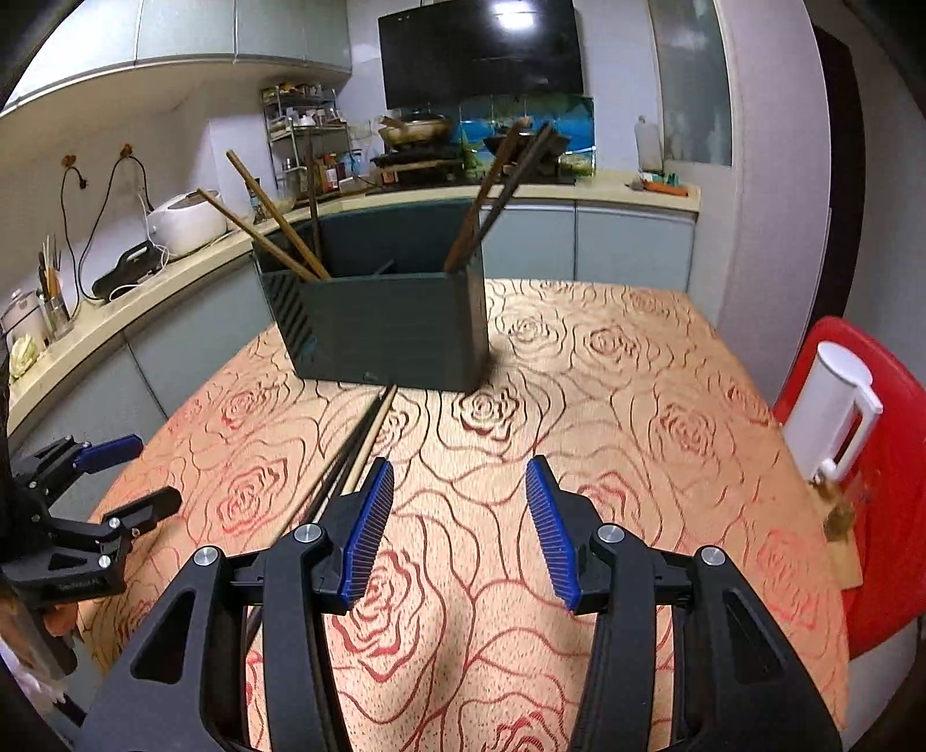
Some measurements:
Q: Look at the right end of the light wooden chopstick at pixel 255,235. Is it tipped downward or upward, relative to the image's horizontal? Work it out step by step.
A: Ends: right 315,282; left 197,189
Result: down
